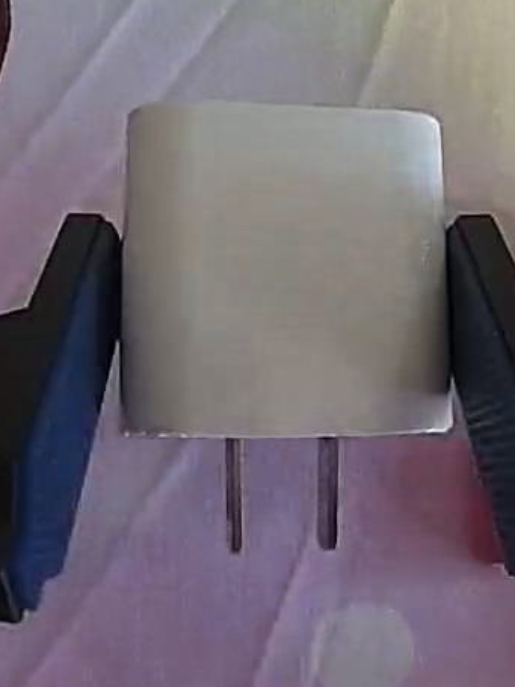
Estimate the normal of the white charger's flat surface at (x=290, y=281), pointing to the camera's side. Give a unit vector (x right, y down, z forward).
(0.11, -0.09, -0.99)
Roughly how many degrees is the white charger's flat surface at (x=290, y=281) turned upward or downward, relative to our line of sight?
Up by 9°
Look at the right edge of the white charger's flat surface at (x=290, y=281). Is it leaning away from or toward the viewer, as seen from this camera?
Away
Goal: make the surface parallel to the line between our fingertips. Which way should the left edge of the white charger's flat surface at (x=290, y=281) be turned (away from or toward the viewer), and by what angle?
Turn it away from the viewer by 6°
